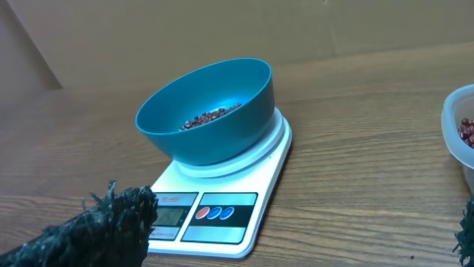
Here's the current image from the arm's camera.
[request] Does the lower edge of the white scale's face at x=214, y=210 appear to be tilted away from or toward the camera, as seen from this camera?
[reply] toward the camera
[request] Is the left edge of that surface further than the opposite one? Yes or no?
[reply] yes
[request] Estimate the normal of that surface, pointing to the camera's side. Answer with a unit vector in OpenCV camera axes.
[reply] x=-0.38, y=-0.71, z=-0.59
